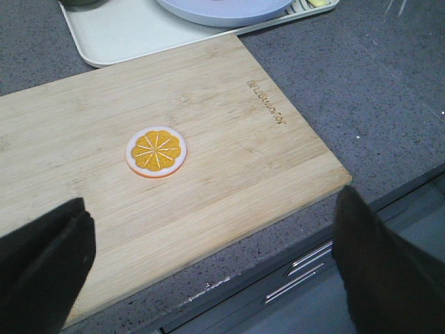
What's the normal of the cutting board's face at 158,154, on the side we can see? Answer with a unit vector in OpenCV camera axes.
[0.07, -0.52, -0.85]
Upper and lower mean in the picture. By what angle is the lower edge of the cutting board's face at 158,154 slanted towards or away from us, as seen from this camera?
34° towards.
